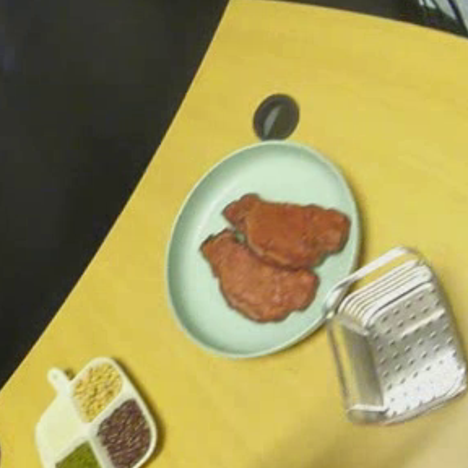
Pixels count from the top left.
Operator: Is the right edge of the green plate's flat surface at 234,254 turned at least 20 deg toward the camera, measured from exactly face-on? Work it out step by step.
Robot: Normal (right, down, forward): x=-0.59, y=-0.25, z=-0.77
Result: yes
